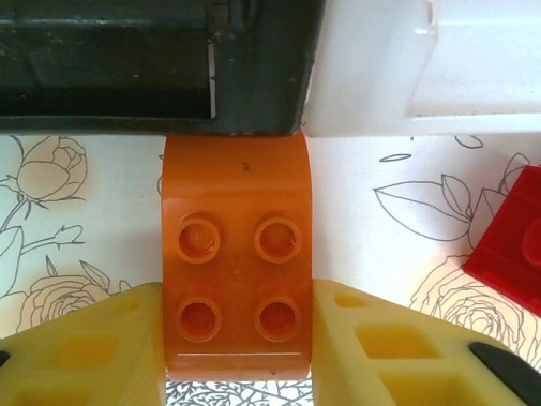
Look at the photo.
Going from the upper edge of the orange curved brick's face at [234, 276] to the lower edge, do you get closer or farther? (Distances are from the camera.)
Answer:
Farther
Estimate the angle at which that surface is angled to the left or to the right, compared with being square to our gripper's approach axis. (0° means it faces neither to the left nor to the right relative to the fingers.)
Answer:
Left by 1°
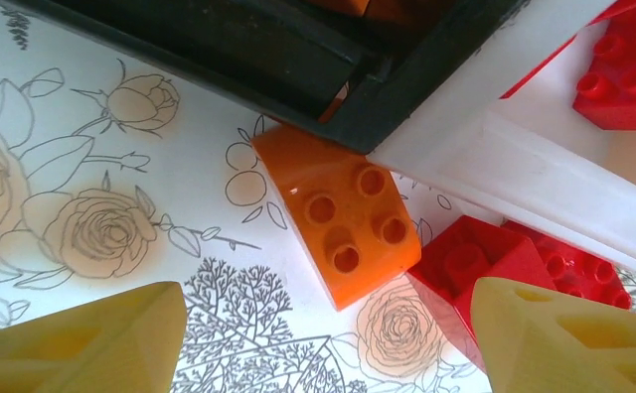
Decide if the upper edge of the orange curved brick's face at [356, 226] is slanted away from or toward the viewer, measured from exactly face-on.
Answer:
Toward
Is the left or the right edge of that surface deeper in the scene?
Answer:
Right
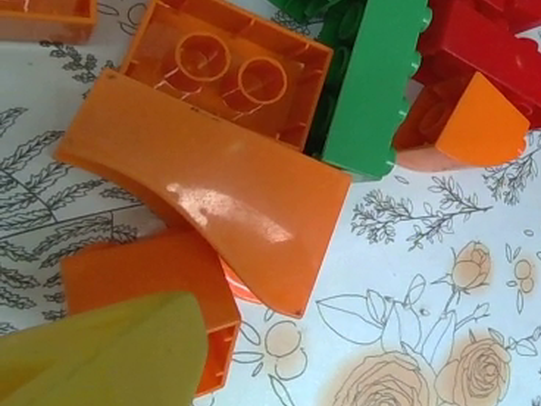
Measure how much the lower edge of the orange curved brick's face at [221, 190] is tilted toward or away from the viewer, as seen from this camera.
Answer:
Toward by 1°
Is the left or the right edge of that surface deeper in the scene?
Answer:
Right
